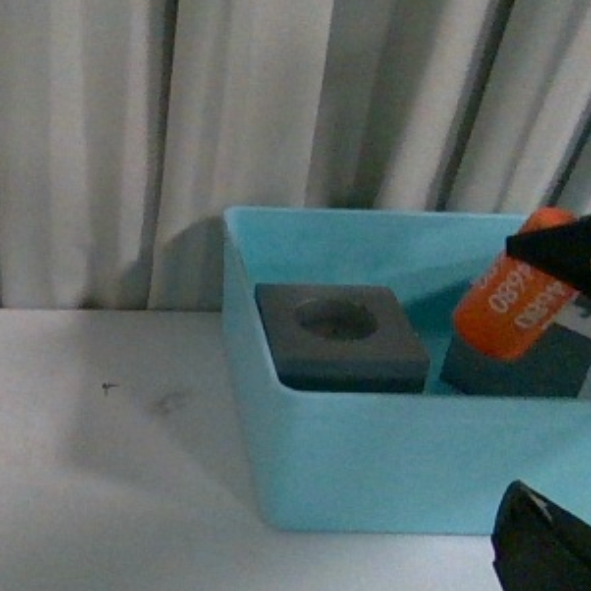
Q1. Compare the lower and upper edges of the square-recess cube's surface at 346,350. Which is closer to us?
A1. lower

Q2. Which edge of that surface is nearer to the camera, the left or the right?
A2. left

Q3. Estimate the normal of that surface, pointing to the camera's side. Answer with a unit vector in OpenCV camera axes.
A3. [0.12, -0.85, -0.51]

